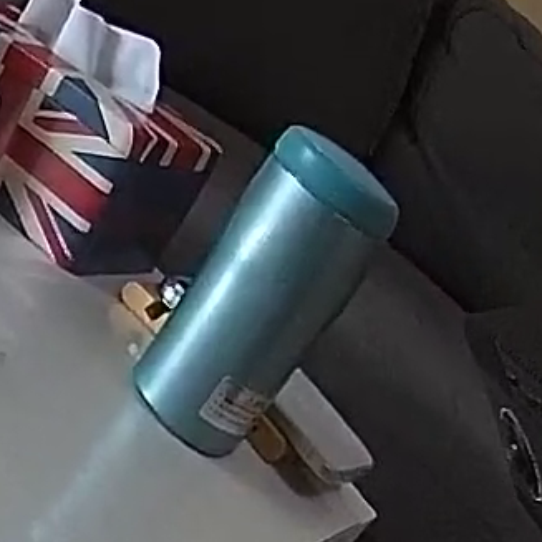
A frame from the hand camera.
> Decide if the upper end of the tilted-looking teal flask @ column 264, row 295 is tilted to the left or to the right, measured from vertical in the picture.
to the right
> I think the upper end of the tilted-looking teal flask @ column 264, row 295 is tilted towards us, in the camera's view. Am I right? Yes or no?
yes
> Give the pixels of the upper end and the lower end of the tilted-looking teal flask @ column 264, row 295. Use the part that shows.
column 352, row 155 and column 168, row 432
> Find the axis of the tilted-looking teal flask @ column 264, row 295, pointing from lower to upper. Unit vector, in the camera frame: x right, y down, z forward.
[0.58, -0.78, -0.24]
